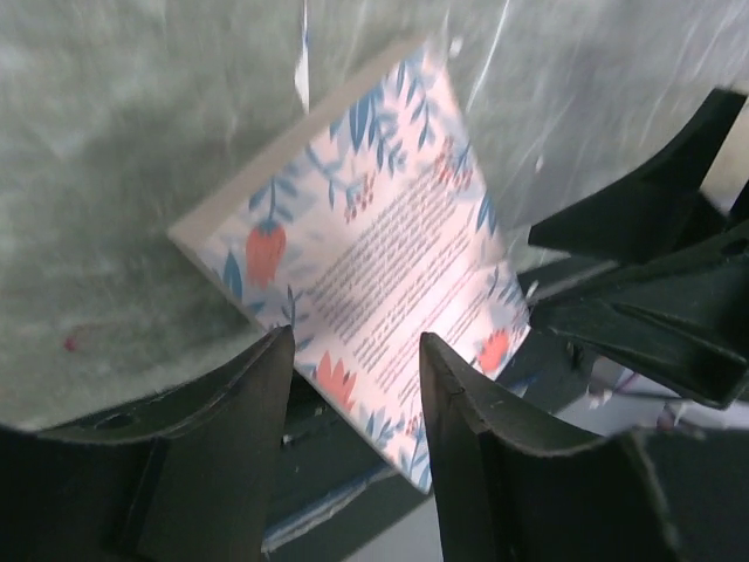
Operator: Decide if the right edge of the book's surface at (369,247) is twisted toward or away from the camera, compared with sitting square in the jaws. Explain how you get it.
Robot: Normal (right, down, forward): (0.64, 0.27, -0.71)
Line between the fingertips: (1.00, 0.01, 0.00)
Result: away
